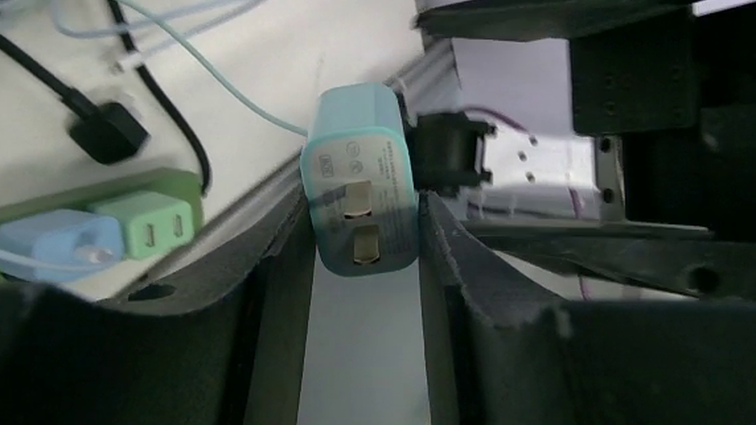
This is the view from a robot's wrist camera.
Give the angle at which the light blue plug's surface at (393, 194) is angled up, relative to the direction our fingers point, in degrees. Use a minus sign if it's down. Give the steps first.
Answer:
Normal (right, down, forward): (-0.01, 0.52, -0.85)
Fingers: (0.03, -0.85, 0.52)
Result: 27
